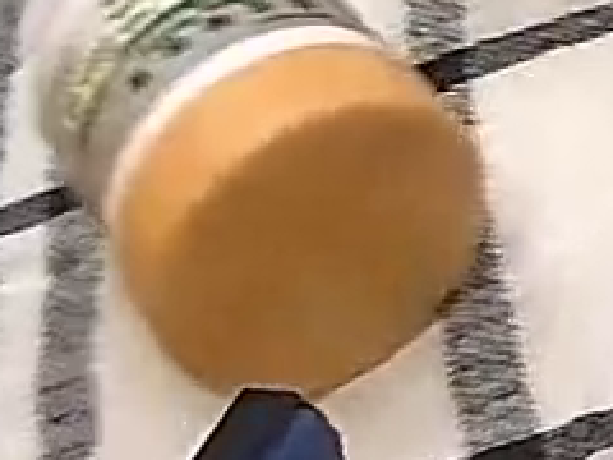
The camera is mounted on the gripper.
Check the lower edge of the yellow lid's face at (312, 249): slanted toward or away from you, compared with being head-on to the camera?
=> away from me
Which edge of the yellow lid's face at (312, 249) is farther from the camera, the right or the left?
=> the right edge
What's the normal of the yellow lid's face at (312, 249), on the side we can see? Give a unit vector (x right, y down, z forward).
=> x=0.43, y=0.58, z=-0.69
